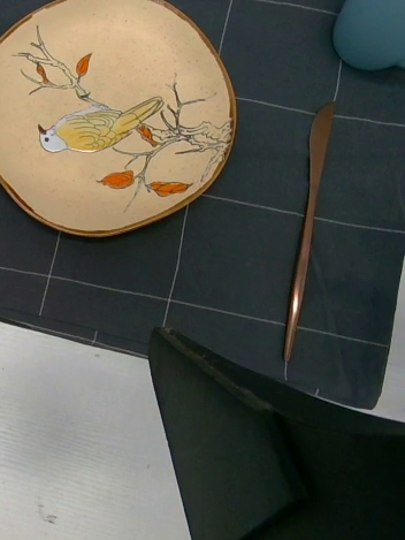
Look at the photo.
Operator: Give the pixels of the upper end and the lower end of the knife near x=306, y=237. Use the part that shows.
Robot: x=325, y=103 and x=287, y=361
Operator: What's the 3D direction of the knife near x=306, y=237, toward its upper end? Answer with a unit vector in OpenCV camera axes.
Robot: (0.16, -0.97, 0.20)
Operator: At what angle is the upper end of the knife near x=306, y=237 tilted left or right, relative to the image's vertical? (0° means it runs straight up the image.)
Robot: Right by 9 degrees
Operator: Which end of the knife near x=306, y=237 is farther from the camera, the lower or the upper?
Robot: Upper
